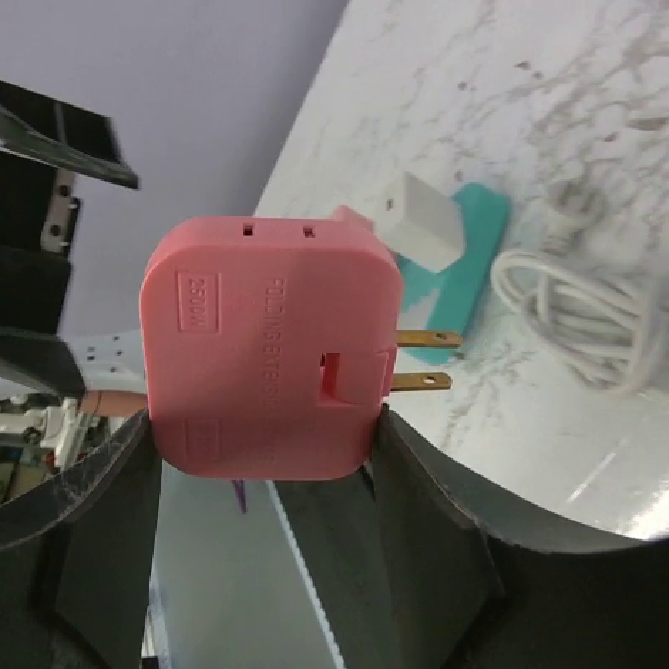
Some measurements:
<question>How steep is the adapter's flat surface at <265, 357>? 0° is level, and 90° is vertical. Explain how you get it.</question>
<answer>Normal (right, down, forward): x=0.11, y=0.52, z=-0.84
Up: x=-0.80, y=-0.19, z=-0.57
Result: 73 degrees.</answer>
